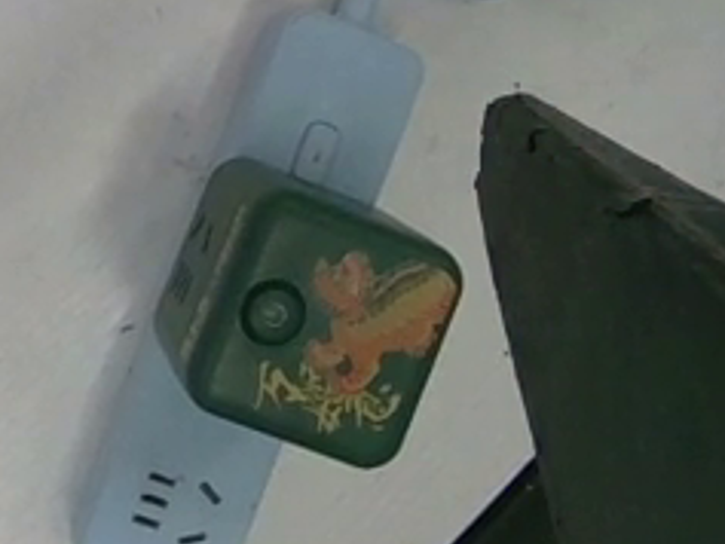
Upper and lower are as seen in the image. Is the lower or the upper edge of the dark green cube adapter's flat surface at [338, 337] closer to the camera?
the upper edge
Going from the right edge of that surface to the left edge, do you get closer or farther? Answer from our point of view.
closer
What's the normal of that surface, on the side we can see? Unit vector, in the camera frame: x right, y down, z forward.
(0.29, 0.21, -0.93)
